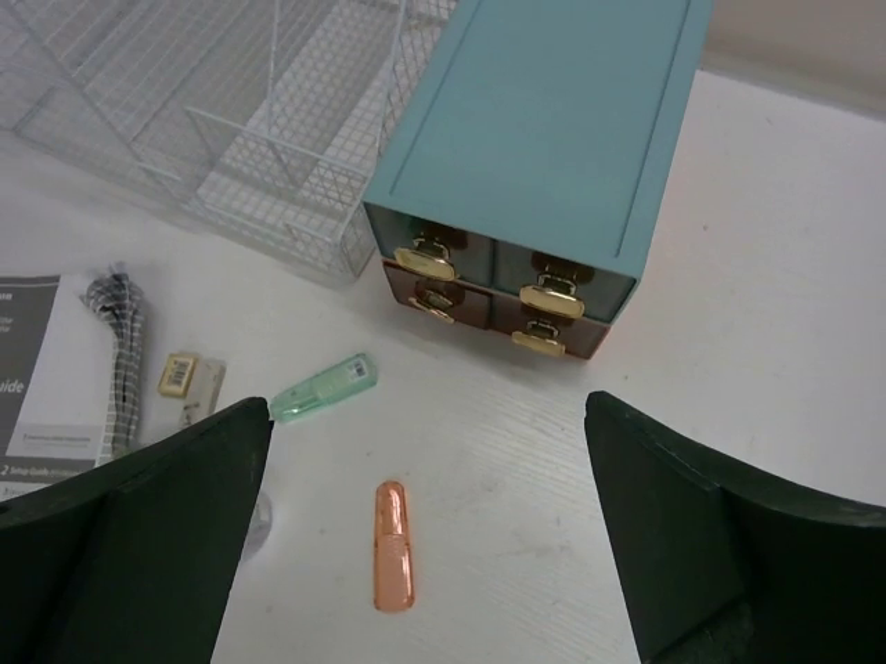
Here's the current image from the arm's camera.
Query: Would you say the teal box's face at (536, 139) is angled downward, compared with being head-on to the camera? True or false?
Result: False
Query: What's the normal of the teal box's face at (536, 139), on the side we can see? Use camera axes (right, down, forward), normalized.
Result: [-0.07, -0.36, -0.93]
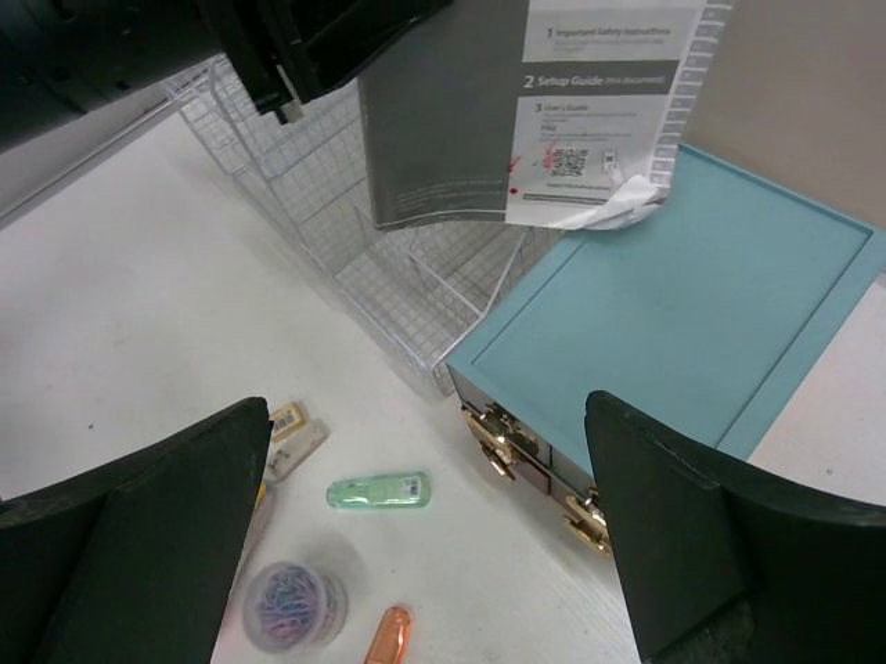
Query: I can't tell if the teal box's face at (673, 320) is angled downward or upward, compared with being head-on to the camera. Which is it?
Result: Up
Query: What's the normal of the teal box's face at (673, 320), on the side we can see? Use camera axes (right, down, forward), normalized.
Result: [-0.18, -0.47, -0.87]
